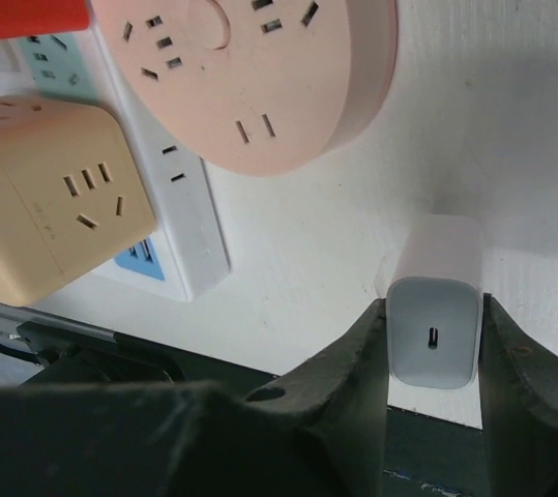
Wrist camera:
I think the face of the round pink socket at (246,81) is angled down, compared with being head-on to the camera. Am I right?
Yes
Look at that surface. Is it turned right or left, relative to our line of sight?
Left
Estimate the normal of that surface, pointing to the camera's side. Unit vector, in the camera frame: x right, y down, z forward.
(-0.61, 0.49, -0.62)
